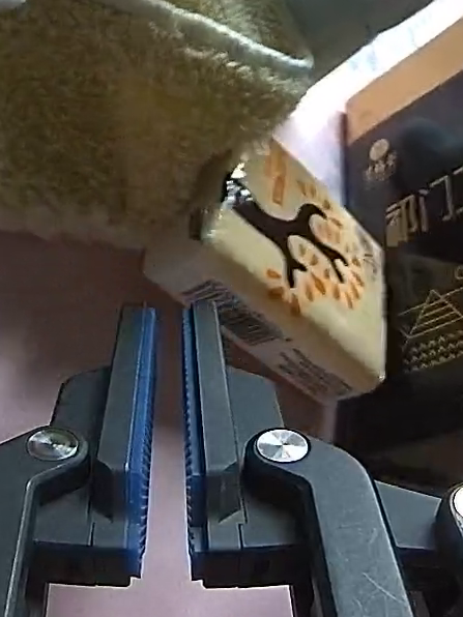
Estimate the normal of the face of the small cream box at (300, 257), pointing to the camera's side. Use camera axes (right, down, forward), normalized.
(0.71, -0.19, -0.68)
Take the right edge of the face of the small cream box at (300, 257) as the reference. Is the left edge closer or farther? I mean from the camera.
closer
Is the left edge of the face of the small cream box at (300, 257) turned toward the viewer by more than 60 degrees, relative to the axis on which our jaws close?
no
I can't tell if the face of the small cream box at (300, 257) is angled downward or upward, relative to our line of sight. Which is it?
up
